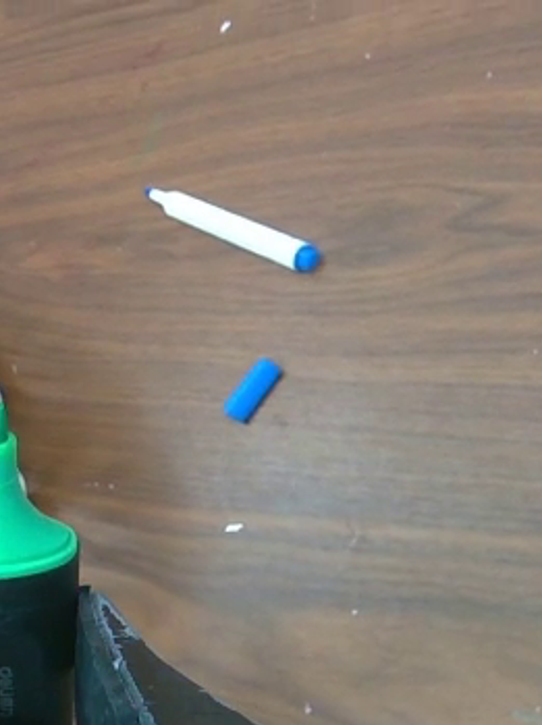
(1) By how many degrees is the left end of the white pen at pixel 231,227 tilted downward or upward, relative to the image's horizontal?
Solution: 22° upward
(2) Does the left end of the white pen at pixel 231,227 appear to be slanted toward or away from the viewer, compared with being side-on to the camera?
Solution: Away from the viewer
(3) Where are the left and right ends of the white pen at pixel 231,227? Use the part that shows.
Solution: 145,192 and 319,263
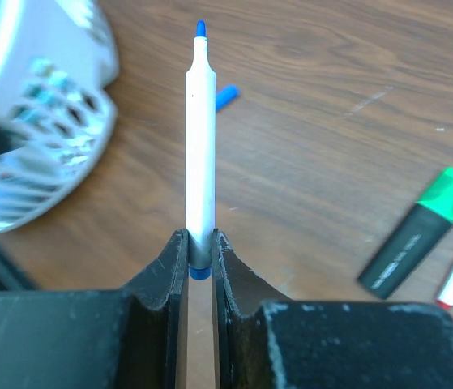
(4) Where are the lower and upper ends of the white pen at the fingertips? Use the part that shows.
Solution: 200,279 and 201,20
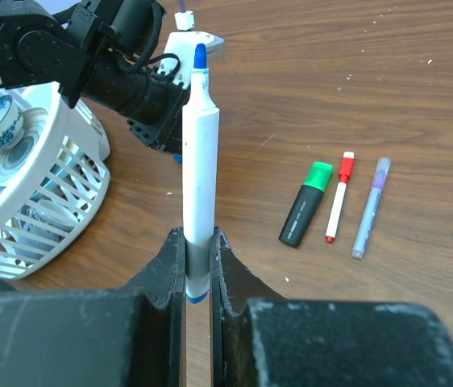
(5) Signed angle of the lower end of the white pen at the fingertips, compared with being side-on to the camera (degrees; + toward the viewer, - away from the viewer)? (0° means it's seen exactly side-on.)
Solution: -29
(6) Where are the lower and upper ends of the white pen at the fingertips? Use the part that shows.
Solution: 196,302 and 202,43
